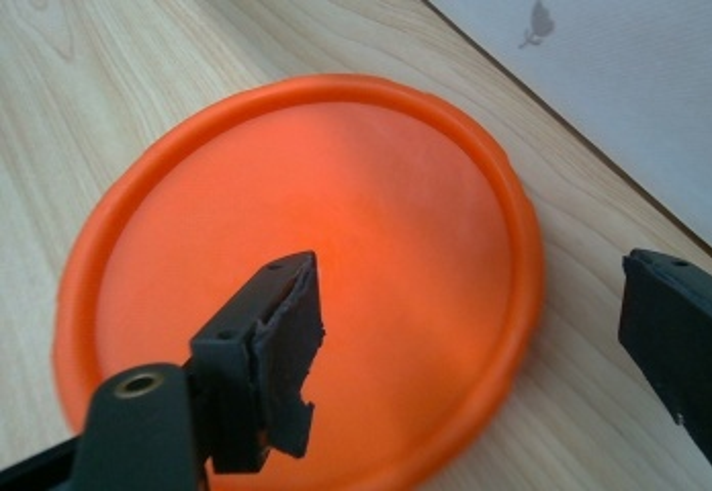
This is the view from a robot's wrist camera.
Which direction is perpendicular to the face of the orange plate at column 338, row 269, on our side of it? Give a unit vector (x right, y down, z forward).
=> (-0.21, -0.40, -0.89)
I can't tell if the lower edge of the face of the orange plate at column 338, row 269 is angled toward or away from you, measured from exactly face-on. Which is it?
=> Toward
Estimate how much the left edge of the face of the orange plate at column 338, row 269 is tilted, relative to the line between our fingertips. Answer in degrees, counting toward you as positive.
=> -4
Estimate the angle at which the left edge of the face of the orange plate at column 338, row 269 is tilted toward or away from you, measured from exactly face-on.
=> Away by 15°
